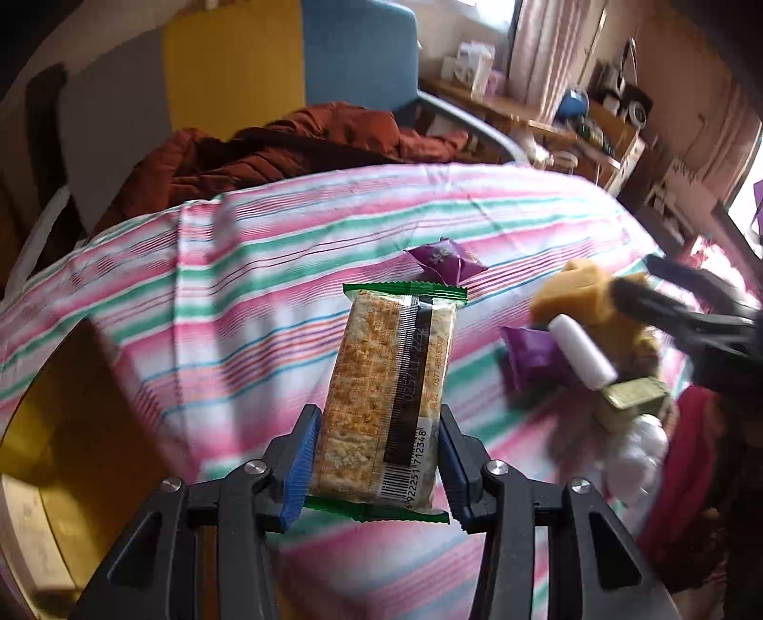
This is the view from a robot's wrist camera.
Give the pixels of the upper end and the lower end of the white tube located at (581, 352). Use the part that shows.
(553, 318) and (607, 388)
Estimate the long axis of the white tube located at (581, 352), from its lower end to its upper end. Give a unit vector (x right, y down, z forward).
x=-0.46, y=-0.70, z=0.55
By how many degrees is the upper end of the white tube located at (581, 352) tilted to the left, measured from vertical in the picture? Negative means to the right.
38
